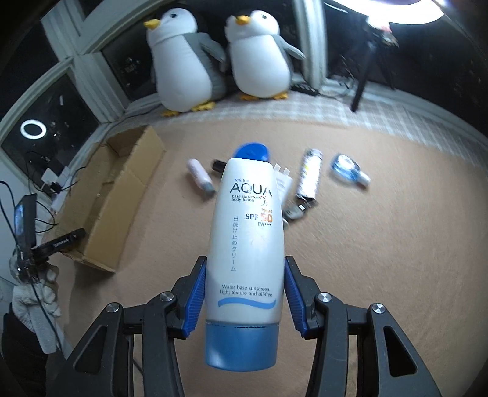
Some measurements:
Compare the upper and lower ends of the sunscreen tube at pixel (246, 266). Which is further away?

Upper

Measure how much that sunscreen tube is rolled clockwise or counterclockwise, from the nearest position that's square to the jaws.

4° CW

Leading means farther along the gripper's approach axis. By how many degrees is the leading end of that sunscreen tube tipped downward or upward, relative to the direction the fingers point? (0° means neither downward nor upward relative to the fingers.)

51° up

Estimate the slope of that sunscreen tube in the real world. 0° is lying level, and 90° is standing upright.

5°

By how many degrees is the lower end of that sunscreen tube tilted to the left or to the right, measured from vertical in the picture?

3° left

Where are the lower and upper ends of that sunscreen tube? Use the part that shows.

(240, 371) and (251, 158)

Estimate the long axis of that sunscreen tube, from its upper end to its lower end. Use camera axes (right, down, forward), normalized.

[-0.05, 0.88, -0.47]

